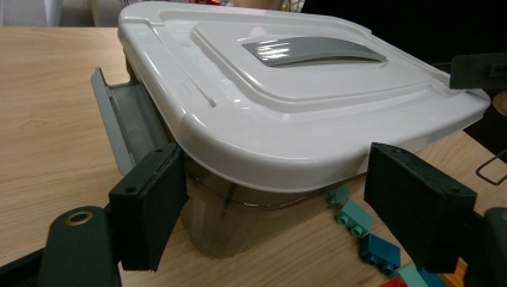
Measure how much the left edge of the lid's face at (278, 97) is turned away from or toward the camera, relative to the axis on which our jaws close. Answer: 14° toward the camera
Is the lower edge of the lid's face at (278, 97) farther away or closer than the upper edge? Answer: closer
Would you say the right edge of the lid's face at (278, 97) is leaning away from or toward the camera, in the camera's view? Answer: away from the camera
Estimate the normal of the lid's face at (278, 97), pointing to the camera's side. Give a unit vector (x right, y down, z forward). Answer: [0.24, -0.70, -0.67]
